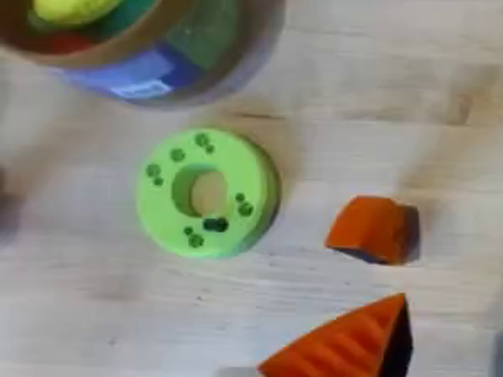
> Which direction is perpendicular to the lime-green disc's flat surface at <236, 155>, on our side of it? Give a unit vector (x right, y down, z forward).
[-0.44, -0.21, -0.87]
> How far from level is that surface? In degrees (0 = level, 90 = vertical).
1°.
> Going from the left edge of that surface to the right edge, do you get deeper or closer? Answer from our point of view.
Closer.
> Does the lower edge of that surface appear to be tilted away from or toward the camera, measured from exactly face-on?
Toward.
